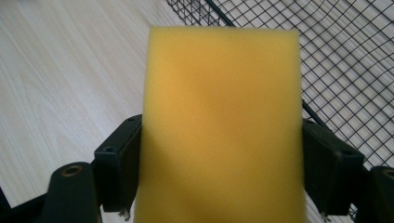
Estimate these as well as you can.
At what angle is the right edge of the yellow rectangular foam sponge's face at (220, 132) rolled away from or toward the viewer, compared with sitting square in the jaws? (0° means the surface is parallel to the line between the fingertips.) 0°
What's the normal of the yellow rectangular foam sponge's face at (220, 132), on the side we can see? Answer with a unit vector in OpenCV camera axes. x=0.01, y=-0.11, z=-0.99
